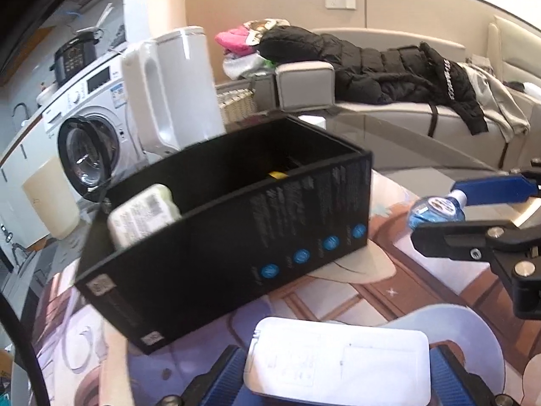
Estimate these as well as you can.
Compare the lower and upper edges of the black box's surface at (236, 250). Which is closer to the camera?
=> the upper edge
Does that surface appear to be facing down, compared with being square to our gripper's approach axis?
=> yes
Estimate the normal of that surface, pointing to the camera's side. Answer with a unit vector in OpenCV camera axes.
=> x=0.36, y=0.43, z=-0.83
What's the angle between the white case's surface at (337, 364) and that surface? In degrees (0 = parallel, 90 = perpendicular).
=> 84 degrees
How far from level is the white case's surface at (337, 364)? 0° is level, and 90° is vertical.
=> 6 degrees
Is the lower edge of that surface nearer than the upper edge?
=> yes
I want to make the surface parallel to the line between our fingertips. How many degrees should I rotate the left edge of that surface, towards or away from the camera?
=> 0 degrees
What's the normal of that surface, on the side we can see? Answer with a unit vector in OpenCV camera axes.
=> x=-0.17, y=-0.78, z=-0.60
